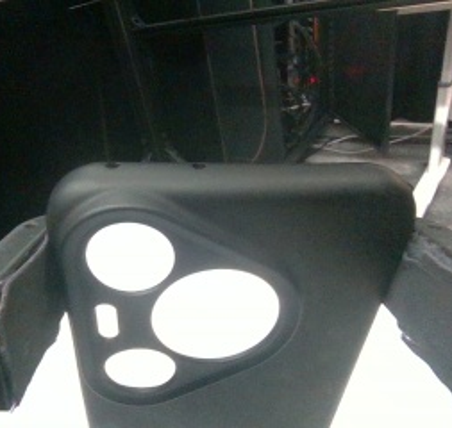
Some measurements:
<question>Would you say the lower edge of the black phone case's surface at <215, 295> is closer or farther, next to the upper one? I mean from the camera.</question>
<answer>Farther.</answer>
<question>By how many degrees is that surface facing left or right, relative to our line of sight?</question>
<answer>9° right.</answer>
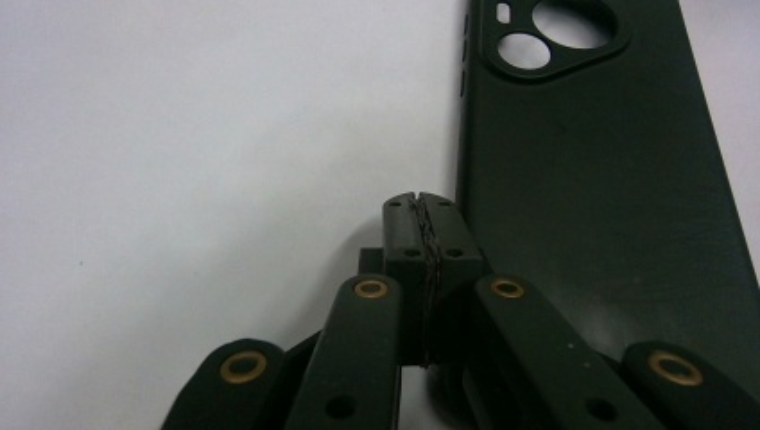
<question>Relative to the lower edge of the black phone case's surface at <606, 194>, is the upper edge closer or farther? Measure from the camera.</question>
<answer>Farther.</answer>
